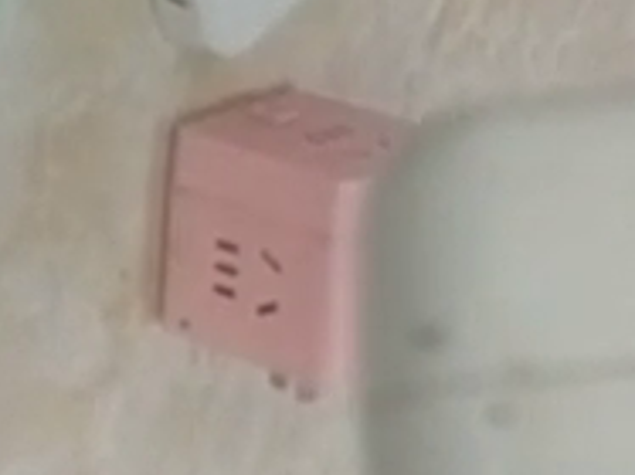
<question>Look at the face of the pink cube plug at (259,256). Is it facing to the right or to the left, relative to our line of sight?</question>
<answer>Left</answer>
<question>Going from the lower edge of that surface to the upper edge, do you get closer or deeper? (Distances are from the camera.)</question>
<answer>Closer</answer>
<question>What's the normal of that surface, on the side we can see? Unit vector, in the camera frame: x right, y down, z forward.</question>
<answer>x=-0.58, y=0.24, z=-0.78</answer>
